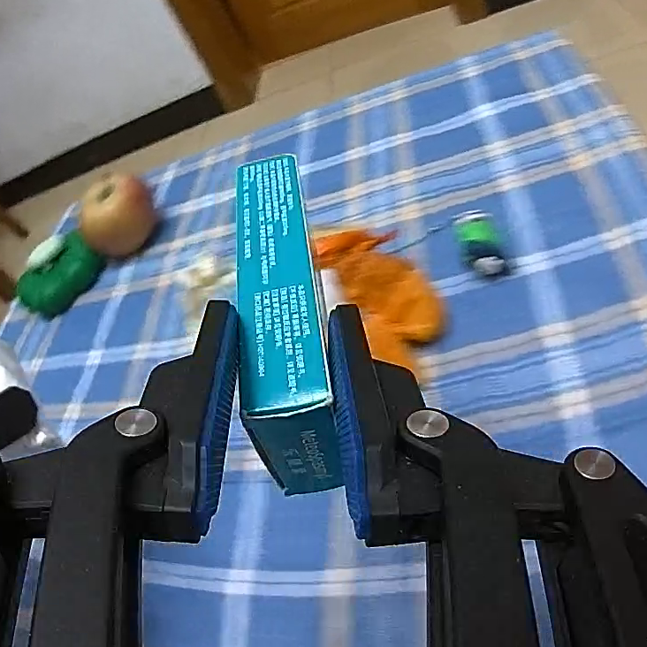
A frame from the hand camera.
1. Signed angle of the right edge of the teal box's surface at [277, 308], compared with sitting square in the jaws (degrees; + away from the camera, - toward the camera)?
-12
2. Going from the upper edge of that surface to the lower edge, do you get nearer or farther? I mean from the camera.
Nearer
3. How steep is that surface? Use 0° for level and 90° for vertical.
13°
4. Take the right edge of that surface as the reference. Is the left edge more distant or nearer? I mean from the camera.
More distant
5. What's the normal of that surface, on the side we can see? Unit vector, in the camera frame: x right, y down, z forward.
[-0.17, -0.65, -0.74]
